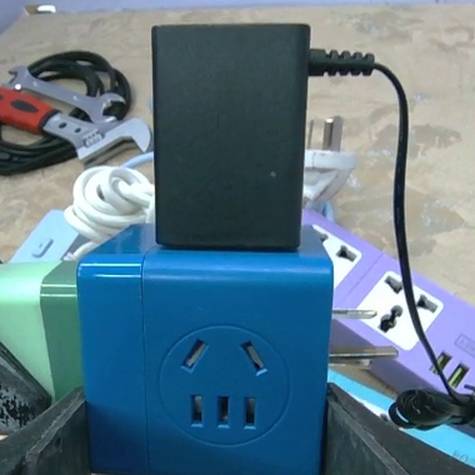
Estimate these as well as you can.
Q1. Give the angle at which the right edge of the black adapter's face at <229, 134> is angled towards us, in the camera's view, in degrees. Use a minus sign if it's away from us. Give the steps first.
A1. Normal (right, down, forward): (-0.01, 0.10, -0.99)
Result: 1

